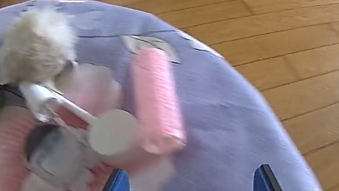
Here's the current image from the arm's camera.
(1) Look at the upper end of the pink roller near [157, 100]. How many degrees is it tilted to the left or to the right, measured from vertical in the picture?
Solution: to the left by 9 degrees
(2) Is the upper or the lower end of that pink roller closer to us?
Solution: the lower end
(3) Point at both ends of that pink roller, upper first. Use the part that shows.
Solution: [149, 47] and [165, 154]
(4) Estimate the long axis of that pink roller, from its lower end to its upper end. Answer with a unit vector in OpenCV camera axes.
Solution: (-0.15, -0.85, 0.50)
